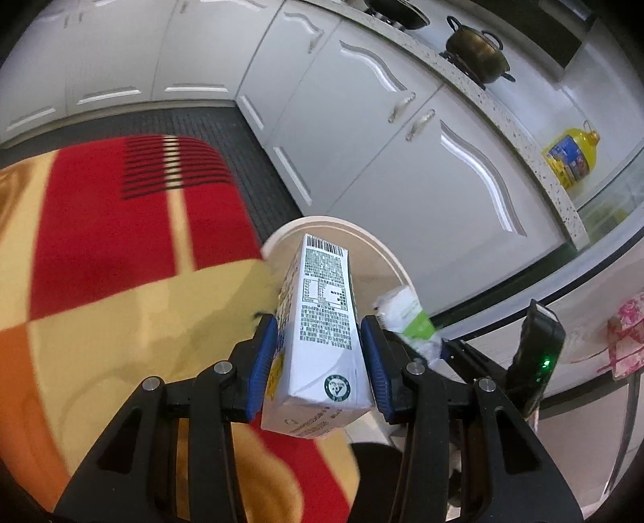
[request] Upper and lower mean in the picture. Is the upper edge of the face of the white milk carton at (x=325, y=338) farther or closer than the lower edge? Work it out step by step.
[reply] Normal (right, down, forward): x=0.33, y=-0.75, z=-0.57
Result: farther
